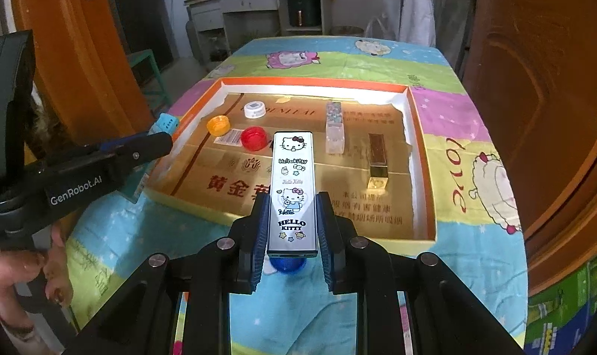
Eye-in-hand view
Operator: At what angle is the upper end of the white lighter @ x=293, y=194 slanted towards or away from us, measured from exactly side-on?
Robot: away by 29°
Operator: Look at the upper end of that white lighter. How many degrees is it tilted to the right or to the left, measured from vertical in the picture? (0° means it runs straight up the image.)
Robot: 0°
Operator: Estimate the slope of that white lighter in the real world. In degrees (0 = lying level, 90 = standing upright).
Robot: 8°
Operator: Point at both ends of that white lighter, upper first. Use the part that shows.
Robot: x=293, y=131 and x=293, y=257
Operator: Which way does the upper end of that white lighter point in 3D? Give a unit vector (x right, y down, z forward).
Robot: [-0.01, -0.86, 0.51]
